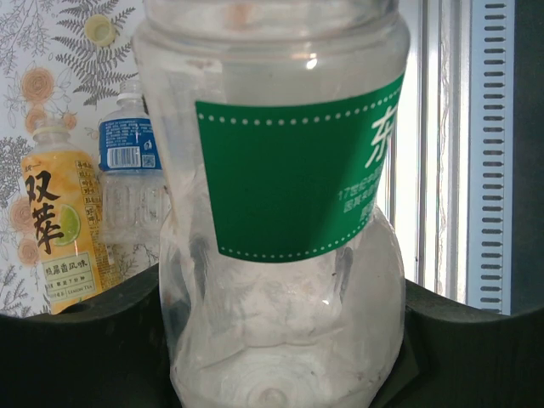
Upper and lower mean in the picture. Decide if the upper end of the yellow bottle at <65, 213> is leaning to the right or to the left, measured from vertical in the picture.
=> left
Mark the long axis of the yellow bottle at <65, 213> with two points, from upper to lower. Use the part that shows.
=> <44, 118> and <86, 304>
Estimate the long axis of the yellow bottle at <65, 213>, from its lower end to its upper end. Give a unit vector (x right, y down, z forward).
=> (-0.25, -0.97, 0.06)
